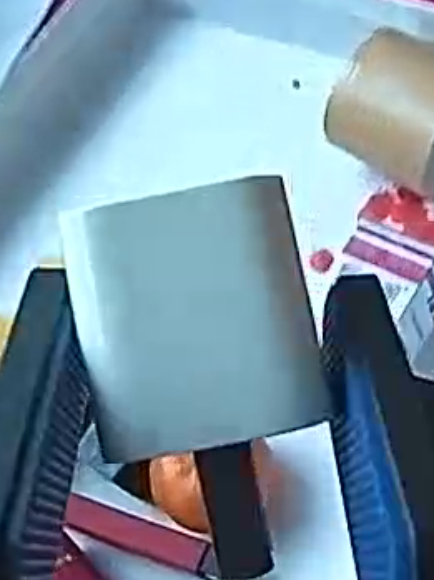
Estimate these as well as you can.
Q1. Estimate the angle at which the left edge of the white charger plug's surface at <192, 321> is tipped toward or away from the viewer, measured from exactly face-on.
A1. away by 5 degrees

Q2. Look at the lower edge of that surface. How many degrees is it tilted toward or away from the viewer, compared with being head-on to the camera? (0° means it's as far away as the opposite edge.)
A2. toward by 8 degrees

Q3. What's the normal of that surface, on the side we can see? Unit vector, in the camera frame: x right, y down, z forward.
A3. x=-0.07, y=-0.16, z=-0.98

